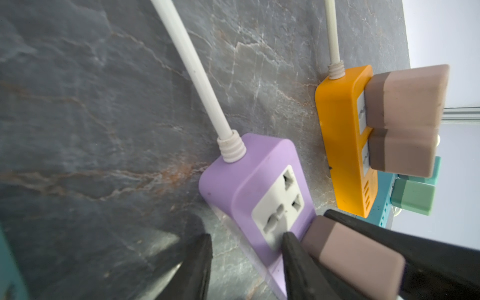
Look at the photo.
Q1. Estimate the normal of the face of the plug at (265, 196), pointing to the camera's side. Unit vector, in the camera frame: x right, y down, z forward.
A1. (0.61, 0.13, -0.78)

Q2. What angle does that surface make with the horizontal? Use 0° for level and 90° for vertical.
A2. 1 degree

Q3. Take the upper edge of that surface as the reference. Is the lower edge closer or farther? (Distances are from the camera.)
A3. Farther

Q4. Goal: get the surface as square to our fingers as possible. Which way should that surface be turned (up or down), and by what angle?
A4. Turn it down by 18 degrees

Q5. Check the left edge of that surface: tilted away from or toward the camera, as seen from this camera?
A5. Toward

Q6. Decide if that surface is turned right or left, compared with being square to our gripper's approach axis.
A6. Right

